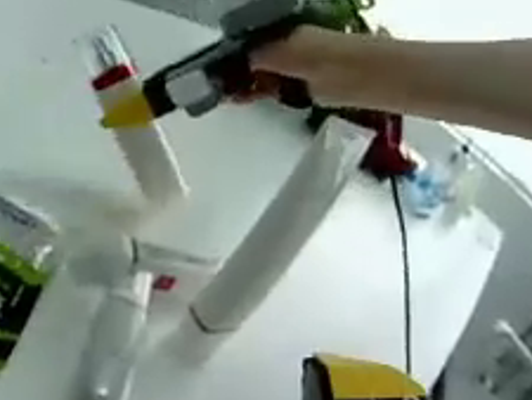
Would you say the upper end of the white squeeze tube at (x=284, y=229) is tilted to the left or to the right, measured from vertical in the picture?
Right.
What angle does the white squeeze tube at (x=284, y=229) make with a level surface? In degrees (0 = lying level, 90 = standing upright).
87°.
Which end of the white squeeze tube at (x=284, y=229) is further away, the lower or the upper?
Lower.
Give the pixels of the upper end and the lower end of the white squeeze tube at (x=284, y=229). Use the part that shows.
(x=356, y=122) and (x=202, y=330)
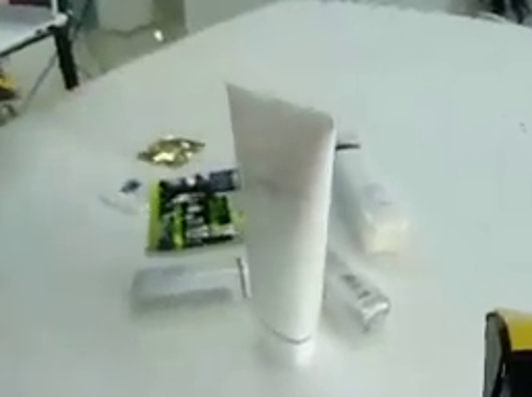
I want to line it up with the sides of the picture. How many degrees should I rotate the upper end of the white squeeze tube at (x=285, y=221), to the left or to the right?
Turn it 3° right.
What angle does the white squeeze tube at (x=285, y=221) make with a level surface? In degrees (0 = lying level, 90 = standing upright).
85°.
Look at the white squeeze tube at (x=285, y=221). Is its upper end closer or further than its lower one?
Closer.
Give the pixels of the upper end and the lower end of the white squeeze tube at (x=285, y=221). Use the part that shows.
(x=275, y=80) and (x=292, y=361)
